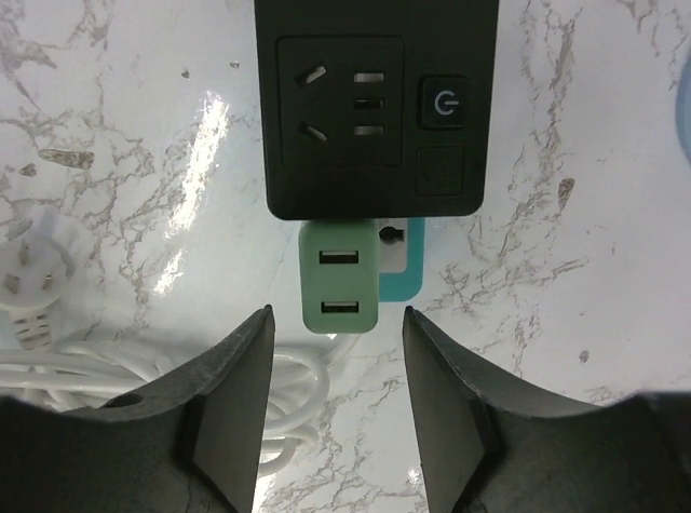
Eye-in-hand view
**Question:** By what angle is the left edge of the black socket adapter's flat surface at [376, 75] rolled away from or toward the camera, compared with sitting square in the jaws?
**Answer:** 0 deg

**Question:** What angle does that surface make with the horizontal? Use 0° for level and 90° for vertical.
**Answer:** 2 deg

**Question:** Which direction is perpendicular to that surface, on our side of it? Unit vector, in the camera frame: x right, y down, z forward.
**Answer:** [0.02, 0.31, -0.95]

